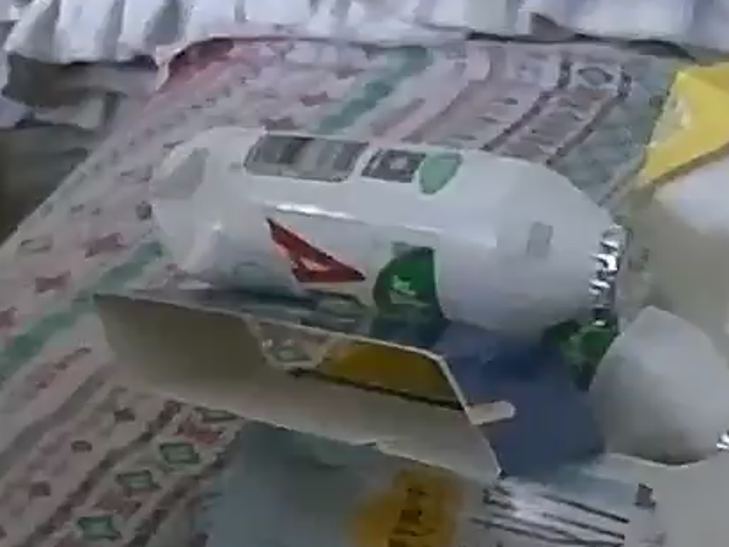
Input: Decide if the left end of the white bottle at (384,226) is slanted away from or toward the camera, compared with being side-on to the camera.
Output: away from the camera
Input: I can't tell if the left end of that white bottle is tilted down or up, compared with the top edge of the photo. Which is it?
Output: up
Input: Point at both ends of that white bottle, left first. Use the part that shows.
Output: (148,198) and (618,266)
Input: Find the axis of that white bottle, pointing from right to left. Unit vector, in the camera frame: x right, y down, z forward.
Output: (-0.87, -0.15, 0.48)
